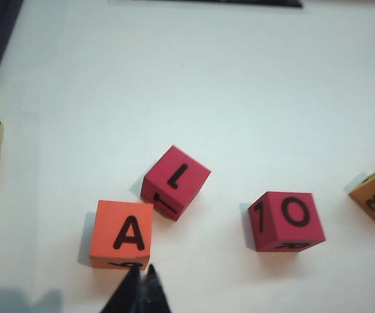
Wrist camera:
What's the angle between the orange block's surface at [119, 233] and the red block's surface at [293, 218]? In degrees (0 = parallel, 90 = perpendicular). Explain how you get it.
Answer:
Normal (right, down, forward): x=0.19, y=-0.53, z=-0.83
Other normal: x=0.19, y=-0.53, z=-0.82
Result: 0°
